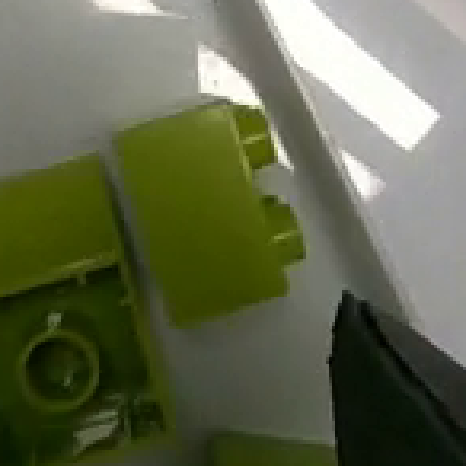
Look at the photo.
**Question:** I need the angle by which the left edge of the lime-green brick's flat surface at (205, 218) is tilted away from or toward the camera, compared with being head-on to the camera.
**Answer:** toward by 4°

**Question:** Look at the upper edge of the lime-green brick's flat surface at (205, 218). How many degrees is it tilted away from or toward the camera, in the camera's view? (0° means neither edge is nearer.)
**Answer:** toward by 6°

